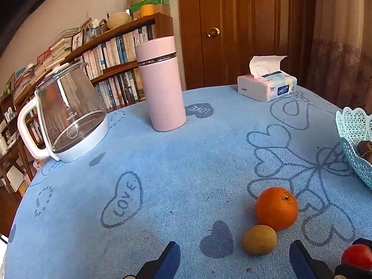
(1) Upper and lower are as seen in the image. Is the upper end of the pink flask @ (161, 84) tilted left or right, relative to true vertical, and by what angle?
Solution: 1 degree right
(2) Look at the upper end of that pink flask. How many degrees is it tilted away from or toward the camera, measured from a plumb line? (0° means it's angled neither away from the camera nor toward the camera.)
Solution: 0 degrees
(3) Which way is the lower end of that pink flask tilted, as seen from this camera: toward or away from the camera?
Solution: away
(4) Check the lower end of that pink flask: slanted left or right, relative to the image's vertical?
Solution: right
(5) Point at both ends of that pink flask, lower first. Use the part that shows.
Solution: (170, 130) and (156, 38)
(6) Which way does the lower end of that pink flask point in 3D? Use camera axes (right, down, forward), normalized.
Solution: (0.16, 0.84, 0.53)
